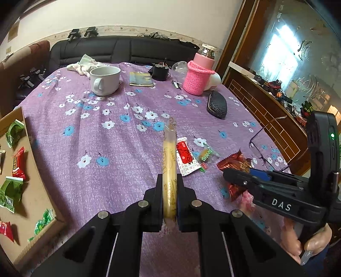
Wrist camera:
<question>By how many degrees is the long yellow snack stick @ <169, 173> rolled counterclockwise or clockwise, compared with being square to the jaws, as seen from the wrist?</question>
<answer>clockwise by 1°</answer>
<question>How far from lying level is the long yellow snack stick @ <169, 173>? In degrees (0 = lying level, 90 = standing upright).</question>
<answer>14°</answer>
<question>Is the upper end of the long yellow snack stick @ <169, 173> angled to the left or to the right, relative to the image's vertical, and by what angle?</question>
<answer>0°</answer>
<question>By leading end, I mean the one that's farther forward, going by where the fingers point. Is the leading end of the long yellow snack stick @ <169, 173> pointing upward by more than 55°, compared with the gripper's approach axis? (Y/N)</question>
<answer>N</answer>
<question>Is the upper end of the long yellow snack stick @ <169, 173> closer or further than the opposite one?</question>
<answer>further</answer>
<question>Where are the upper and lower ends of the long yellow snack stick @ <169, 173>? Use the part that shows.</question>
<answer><170, 117> and <169, 228></answer>
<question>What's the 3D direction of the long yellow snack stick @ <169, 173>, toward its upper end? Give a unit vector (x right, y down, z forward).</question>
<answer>x=0.01, y=-0.87, z=0.50</answer>
